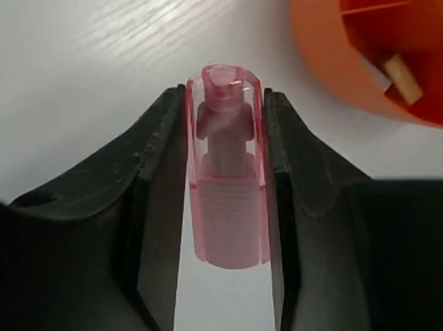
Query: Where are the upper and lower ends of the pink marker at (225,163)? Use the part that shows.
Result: (219,64) and (232,269)
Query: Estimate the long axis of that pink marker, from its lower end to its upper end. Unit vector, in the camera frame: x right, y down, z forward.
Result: [-0.05, -0.71, -0.70]
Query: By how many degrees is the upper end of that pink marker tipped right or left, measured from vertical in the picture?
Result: left by 4 degrees
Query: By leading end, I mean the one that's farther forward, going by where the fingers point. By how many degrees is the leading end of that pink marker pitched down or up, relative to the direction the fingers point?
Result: up by 71 degrees
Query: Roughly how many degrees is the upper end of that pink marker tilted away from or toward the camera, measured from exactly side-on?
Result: toward by 46 degrees
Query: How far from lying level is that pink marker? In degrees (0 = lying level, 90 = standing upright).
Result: 33 degrees
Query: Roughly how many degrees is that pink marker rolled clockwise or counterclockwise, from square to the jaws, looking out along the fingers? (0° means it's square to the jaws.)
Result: counterclockwise by 1 degree
